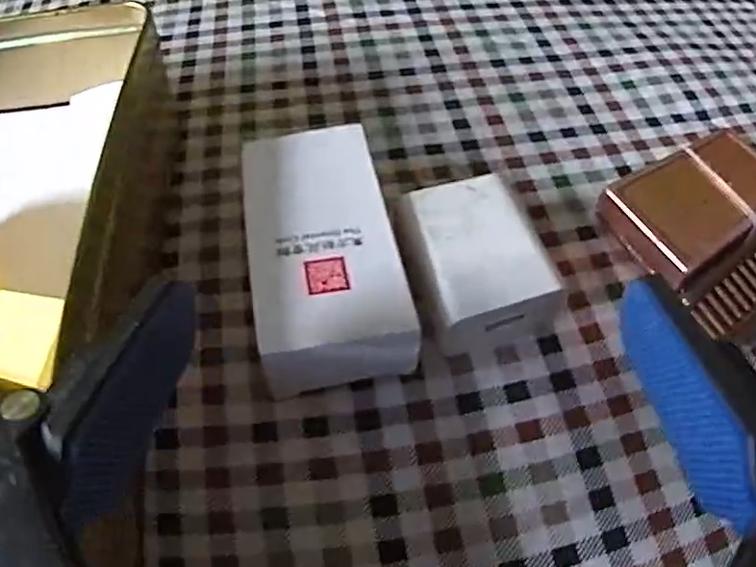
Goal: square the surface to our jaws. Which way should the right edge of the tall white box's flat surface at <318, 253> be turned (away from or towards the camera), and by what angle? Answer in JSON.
{"turn": "towards", "degrees": 1}

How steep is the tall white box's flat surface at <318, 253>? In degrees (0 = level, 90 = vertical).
0 degrees

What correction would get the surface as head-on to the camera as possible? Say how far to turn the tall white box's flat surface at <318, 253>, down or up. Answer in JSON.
{"turn": "down", "degrees": 35}

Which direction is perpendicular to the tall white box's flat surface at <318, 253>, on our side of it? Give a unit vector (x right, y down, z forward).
x=0.00, y=-0.53, z=-0.85

